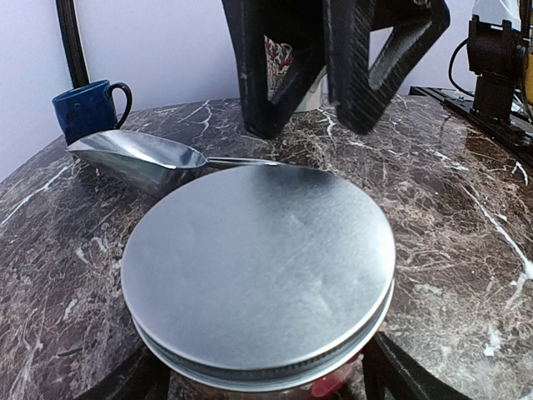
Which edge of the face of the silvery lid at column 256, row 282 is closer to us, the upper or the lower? Lower.
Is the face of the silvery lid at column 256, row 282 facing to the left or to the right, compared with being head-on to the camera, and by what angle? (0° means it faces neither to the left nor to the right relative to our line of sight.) 8 degrees left.
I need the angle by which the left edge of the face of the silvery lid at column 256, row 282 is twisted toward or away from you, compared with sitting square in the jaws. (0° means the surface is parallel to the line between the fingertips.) 4 degrees away.
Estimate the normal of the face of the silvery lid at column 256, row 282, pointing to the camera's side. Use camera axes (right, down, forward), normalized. x=-0.09, y=-0.76, z=-0.65
